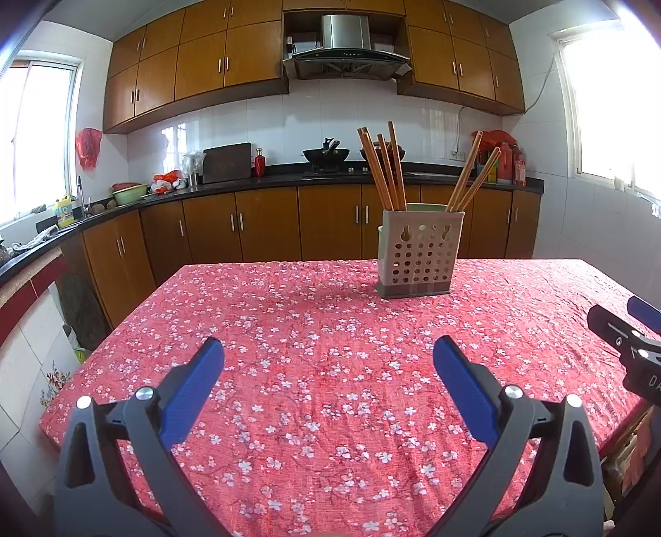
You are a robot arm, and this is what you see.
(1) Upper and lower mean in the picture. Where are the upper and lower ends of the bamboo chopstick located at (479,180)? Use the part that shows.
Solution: (499,148) and (457,213)
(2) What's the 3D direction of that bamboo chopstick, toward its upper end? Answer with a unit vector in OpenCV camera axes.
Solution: [0.40, -0.71, -0.58]
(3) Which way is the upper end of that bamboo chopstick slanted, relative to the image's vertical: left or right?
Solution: right
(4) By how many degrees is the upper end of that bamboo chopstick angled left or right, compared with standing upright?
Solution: 29 deg right
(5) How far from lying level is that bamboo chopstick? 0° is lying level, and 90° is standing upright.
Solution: 61 deg
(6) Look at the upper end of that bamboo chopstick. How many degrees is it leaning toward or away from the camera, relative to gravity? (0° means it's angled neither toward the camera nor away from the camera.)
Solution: 1 deg away from the camera
